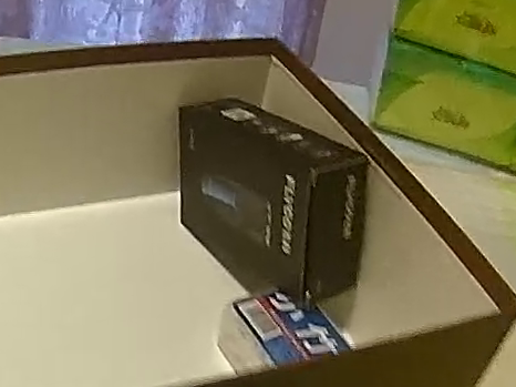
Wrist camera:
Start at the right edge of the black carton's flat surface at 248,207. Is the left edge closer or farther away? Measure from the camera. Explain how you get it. Normal (right, down, forward): [-0.80, 0.18, -0.58]
Result: farther away
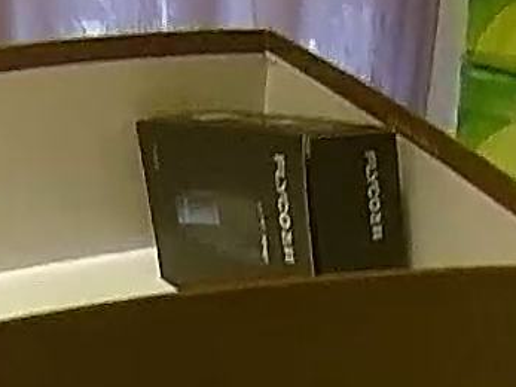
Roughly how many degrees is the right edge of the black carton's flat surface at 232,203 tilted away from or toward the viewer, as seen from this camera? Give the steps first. Normal (right, down, forward): [-0.84, 0.14, -0.53]
Result: 59 degrees toward the viewer
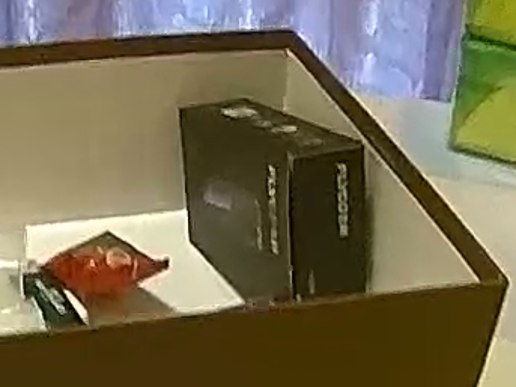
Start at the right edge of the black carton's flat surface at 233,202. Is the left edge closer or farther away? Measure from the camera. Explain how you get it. Normal (right, down, forward): [-0.88, 0.15, -0.44]
Result: farther away
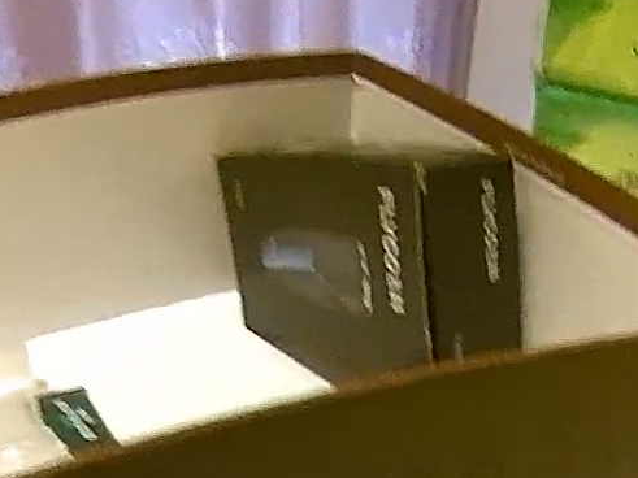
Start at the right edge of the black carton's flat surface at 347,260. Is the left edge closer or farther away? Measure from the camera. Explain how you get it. Normal (right, down, forward): [-0.82, 0.20, -0.55]
Result: farther away
